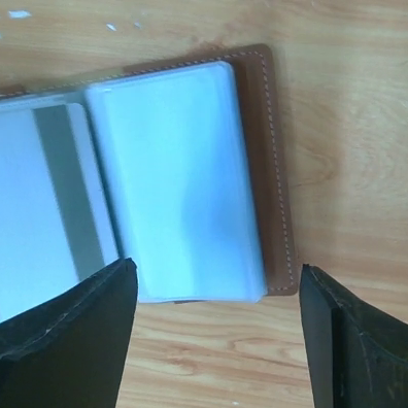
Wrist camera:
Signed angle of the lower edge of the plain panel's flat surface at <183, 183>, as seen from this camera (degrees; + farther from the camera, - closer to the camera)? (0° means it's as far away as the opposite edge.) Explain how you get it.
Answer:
Normal (right, down, forward): (-0.17, 0.31, -0.93)
Result: 16
